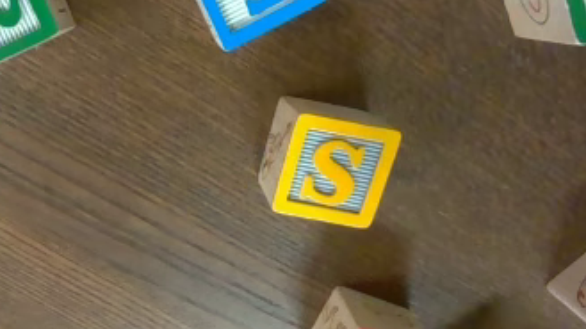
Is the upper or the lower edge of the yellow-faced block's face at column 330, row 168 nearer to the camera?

Upper.

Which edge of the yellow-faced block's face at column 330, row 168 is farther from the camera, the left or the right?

Right.

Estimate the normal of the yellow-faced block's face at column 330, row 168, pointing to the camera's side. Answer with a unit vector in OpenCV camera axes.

(0.18, 0.28, -0.94)

